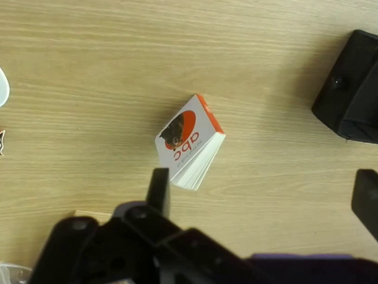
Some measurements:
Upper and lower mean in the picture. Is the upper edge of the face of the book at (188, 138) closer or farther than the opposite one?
farther
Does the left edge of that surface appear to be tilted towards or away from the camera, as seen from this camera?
away
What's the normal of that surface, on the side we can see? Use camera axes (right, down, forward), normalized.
(-0.73, -0.45, -0.52)
